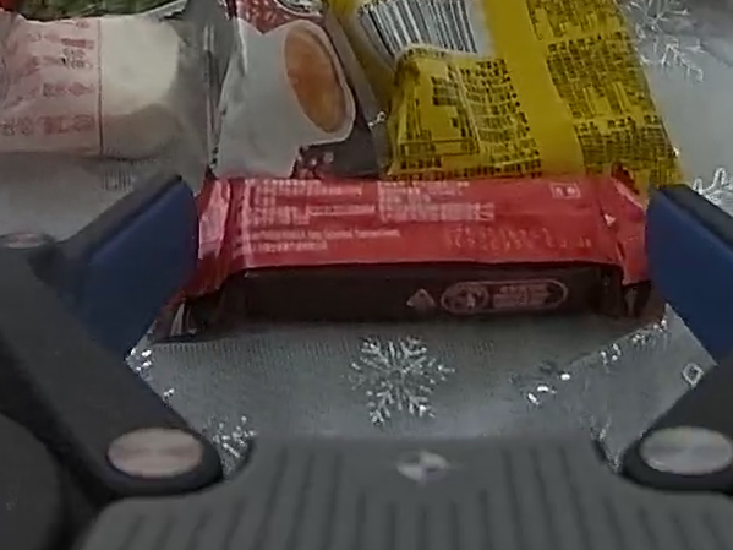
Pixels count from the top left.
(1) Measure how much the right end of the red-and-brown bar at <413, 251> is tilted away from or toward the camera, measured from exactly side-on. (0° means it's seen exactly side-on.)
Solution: 5 degrees away
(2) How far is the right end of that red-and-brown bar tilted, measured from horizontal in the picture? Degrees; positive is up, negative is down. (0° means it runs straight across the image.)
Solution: 2
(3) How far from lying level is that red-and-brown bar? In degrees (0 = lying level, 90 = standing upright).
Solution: 2 degrees
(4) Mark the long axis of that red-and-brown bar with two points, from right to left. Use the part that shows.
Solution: <647, 237> and <178, 252>
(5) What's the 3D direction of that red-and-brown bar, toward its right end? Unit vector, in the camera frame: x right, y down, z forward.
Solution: (1.00, -0.03, 0.04)
